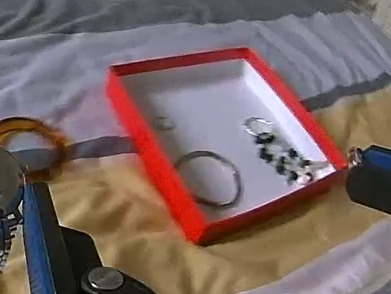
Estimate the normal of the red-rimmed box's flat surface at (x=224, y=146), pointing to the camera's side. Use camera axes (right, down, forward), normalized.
x=0.32, y=-0.67, z=-0.67
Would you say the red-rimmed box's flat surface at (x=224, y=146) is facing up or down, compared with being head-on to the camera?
up
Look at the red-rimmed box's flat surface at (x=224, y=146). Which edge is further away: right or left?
the right edge
